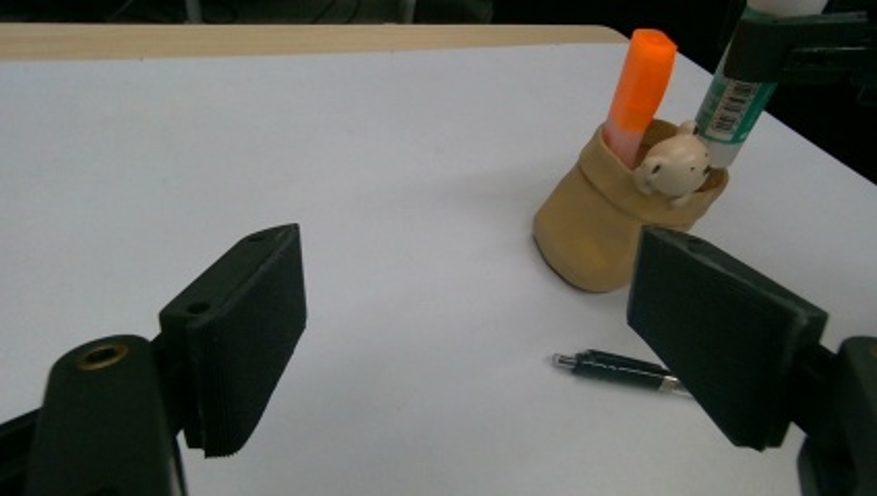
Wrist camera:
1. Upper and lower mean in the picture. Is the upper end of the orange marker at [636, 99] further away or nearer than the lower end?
nearer
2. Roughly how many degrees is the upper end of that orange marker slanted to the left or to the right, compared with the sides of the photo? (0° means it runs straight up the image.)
22 deg right
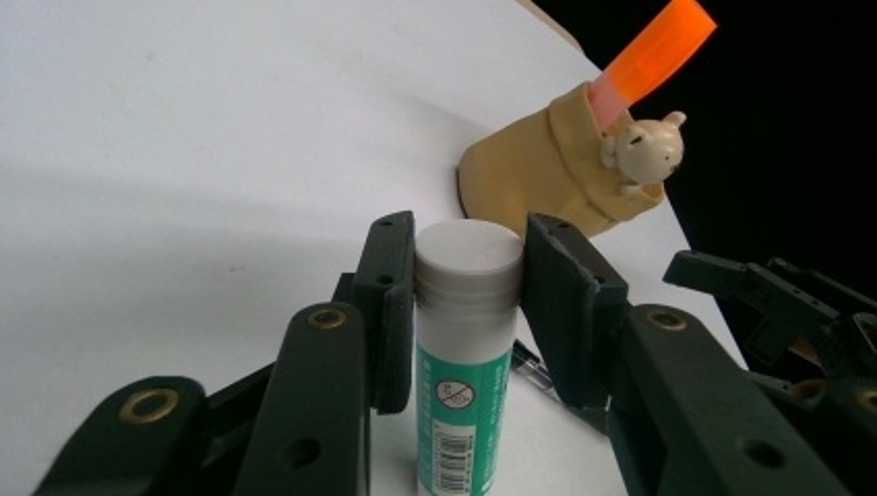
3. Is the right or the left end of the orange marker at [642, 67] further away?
left
